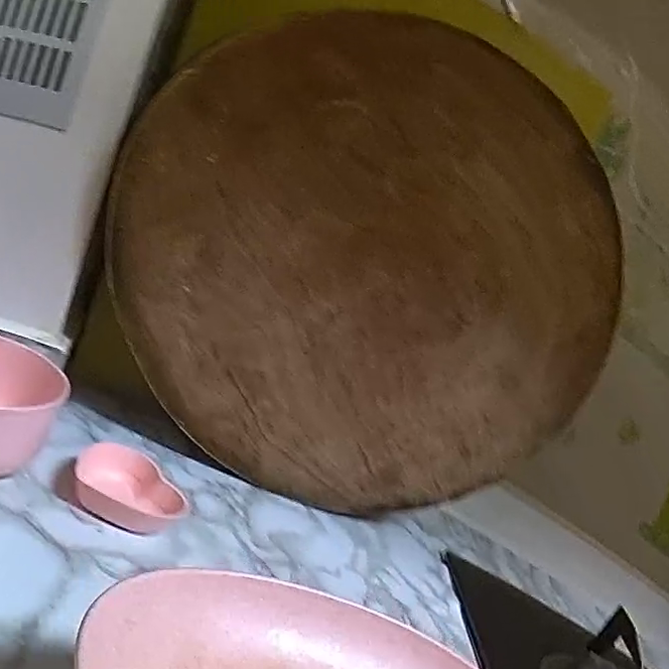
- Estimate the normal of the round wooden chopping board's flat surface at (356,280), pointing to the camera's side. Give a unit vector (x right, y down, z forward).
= x=0.23, y=0.37, z=-0.90
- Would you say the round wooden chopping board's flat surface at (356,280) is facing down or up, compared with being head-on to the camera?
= down
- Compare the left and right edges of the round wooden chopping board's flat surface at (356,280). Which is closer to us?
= left
